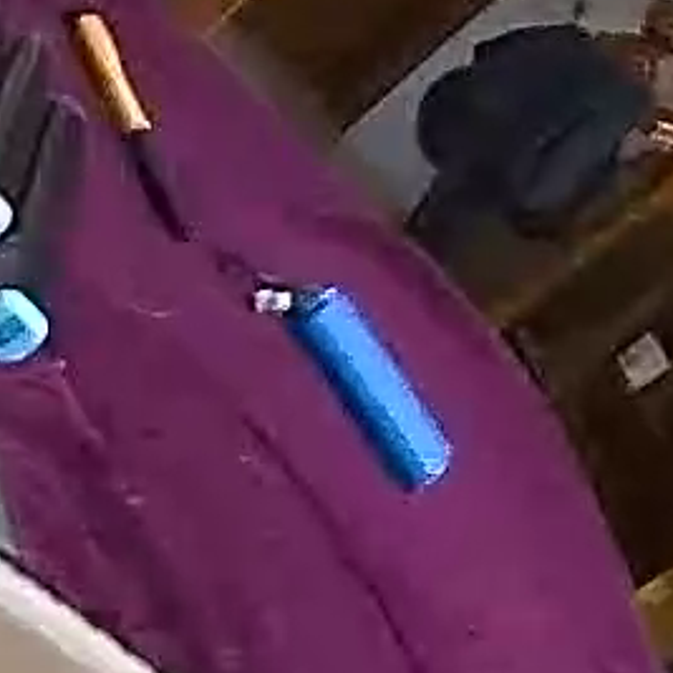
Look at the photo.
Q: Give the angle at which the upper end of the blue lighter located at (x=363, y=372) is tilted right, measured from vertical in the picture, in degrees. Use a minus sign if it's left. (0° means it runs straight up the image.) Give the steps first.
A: Ends: upper (x=285, y=268); lower (x=437, y=480)
Result: -36
